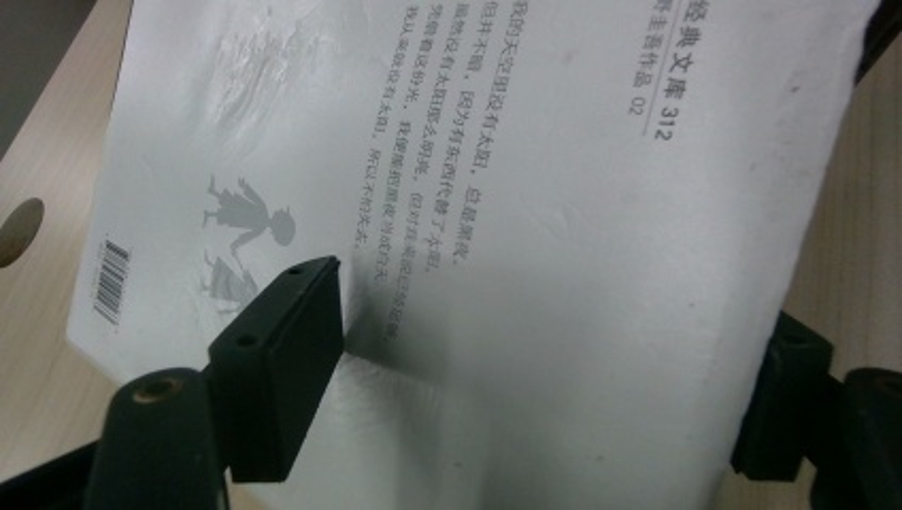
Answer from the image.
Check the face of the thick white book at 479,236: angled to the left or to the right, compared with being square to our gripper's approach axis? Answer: Left.
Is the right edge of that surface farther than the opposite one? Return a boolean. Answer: False
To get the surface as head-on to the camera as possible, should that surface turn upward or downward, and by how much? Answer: Turn it down by 6 degrees.
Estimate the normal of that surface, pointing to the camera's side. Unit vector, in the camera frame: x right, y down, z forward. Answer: (-0.51, -0.06, -0.86)
